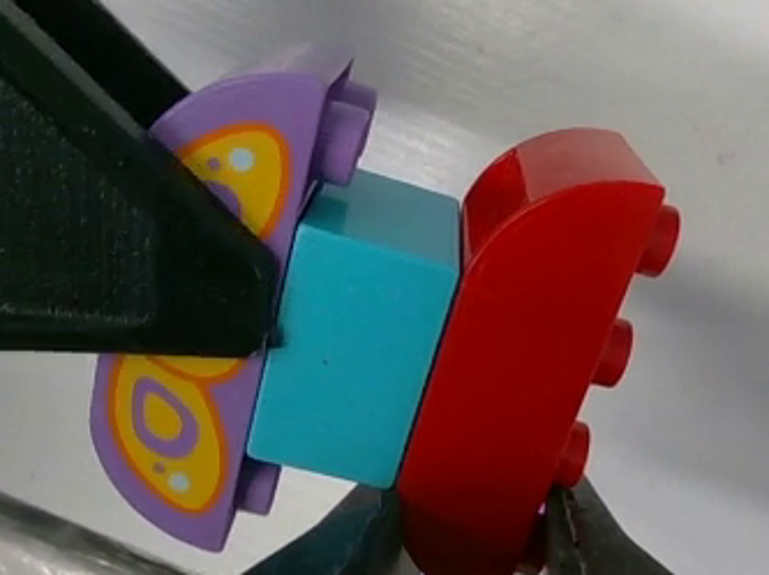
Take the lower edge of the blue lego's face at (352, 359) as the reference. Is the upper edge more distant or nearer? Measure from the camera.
Nearer.
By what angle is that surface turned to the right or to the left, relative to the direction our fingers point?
Right by 4 degrees.
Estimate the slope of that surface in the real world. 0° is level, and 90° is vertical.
14 degrees.
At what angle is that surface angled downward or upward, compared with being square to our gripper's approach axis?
Up by 25 degrees.
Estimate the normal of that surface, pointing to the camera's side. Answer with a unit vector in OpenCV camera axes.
x=-0.08, y=0.34, z=-0.94
